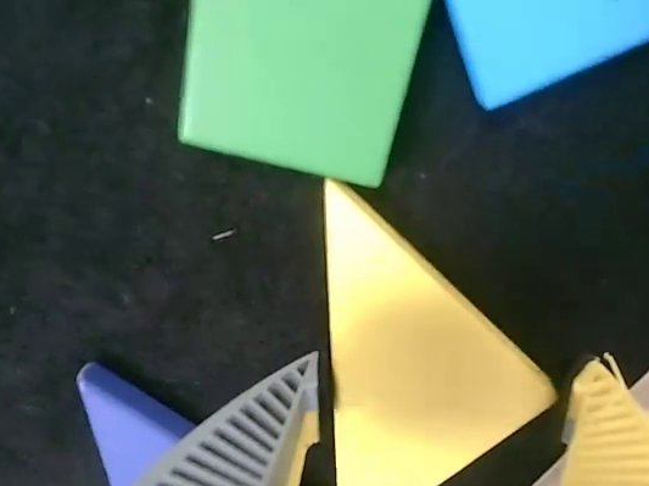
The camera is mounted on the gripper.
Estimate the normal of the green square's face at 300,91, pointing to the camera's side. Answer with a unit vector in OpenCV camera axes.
(-0.07, 0.33, -0.94)
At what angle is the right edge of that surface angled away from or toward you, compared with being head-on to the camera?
6° toward
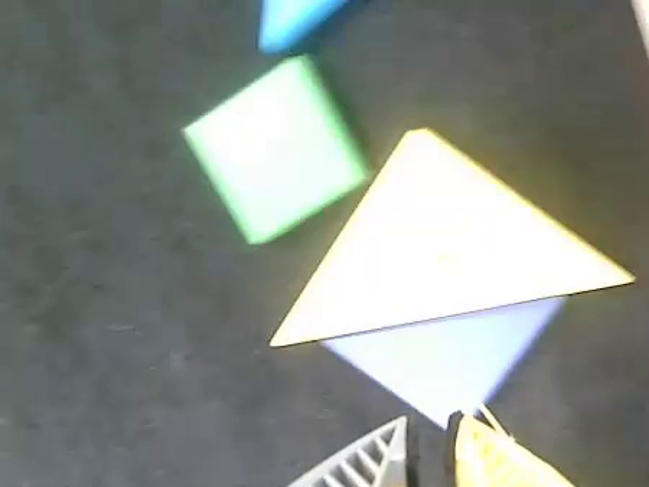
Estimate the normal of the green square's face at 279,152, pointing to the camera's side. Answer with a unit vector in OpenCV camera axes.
(-0.28, 0.07, -0.96)
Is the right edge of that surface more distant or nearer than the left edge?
nearer
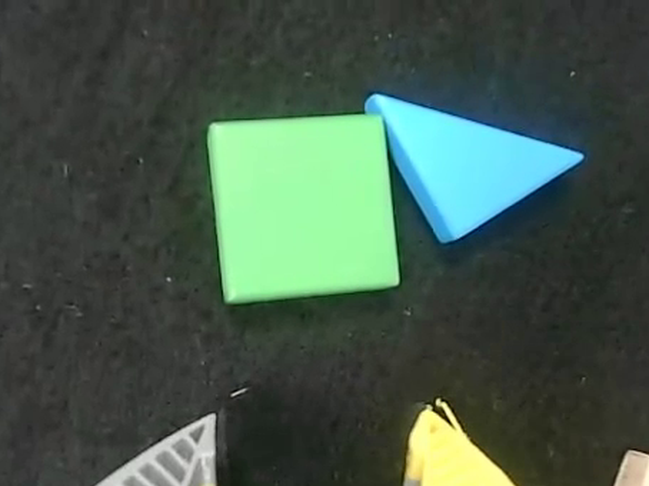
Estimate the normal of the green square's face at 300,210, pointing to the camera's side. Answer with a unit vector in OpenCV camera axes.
(0.22, -0.16, -0.96)
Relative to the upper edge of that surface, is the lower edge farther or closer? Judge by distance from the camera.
closer
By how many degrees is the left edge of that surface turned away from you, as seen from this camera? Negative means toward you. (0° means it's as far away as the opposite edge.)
-11
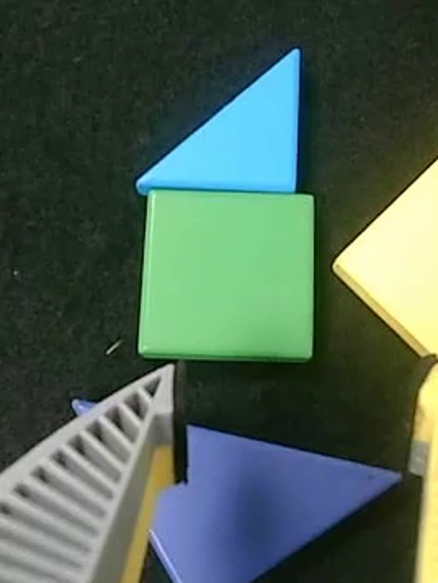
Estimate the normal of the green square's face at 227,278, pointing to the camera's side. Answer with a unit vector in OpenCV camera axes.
(-0.02, -0.19, -0.98)
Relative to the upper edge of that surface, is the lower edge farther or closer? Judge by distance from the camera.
closer
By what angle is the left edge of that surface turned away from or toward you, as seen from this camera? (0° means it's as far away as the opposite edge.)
0°
